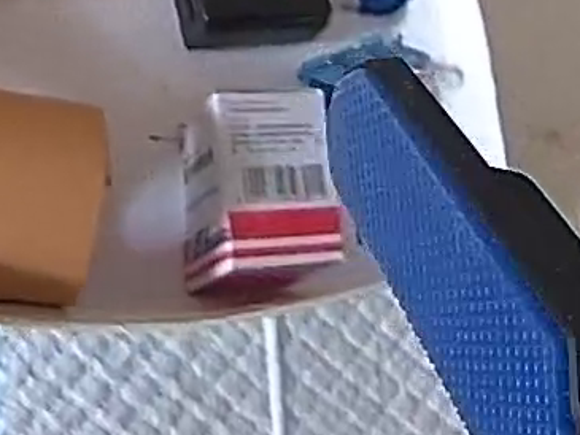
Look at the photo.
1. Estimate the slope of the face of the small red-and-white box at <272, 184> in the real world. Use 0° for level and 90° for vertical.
2 degrees
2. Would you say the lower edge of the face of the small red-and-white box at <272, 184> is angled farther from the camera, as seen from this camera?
Nope
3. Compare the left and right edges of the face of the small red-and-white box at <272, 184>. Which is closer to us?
The left edge
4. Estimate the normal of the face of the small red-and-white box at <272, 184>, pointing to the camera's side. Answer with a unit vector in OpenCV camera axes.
[0.39, -0.25, -0.89]
